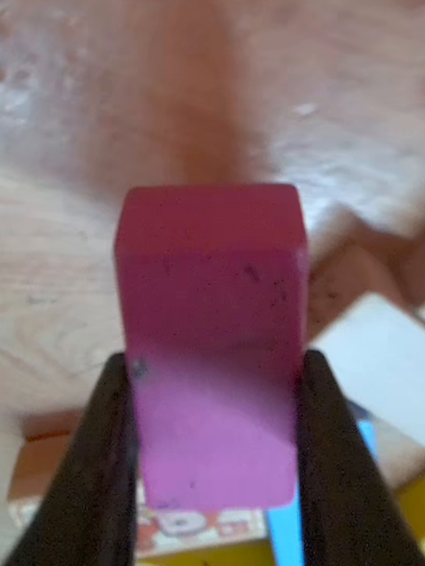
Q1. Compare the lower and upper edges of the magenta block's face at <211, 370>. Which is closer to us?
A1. upper

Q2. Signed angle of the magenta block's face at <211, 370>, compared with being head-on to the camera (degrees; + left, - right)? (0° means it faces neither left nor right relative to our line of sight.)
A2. -3

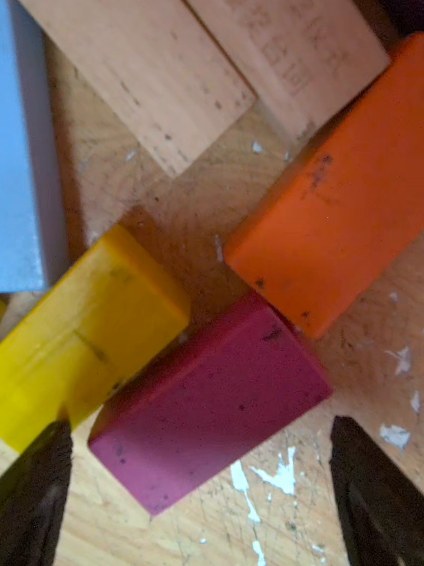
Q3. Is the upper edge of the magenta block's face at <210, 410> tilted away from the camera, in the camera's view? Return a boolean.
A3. false

